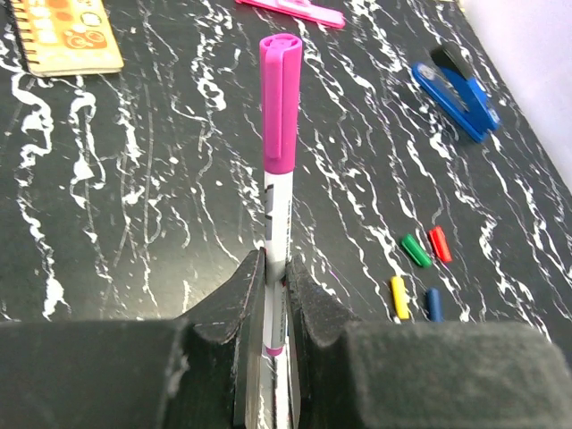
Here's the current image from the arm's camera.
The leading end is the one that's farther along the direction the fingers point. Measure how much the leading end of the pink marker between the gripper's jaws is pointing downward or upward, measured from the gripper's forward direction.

74 degrees up.

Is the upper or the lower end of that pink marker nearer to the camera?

Upper.

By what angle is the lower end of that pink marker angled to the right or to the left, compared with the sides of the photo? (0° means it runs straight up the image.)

2 degrees left.

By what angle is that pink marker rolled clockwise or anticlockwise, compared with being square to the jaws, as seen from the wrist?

2 degrees clockwise.

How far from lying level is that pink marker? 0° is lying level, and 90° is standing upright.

53 degrees.

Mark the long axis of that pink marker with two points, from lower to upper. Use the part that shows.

column 273, row 355 and column 283, row 34

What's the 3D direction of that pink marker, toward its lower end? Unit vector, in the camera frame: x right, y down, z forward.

[-0.04, 0.83, 0.56]

